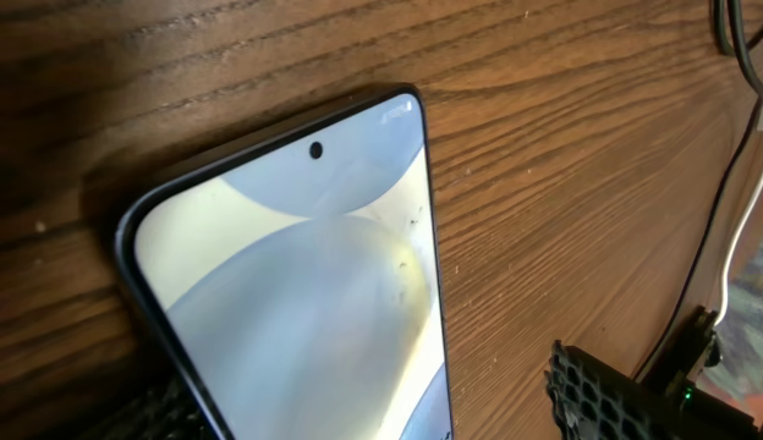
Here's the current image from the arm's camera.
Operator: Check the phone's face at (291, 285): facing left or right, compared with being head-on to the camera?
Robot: right
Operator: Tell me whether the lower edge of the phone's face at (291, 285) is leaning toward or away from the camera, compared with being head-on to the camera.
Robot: away
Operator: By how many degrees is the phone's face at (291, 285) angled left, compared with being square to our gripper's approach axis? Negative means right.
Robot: -44
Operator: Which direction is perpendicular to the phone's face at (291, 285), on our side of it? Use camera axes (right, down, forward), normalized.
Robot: x=0.68, y=0.24, z=-0.70
